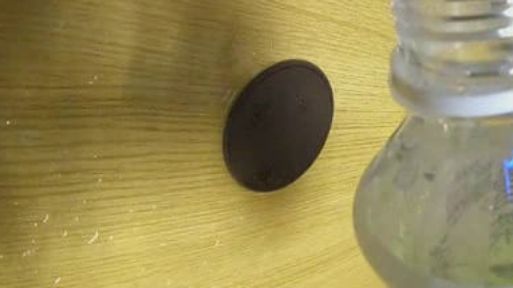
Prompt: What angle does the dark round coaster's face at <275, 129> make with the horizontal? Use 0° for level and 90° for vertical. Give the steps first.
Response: Normal (right, down, forward): (0.64, 0.36, -0.67)
Up: (0.65, 0.38, -0.67)
Result: 1°

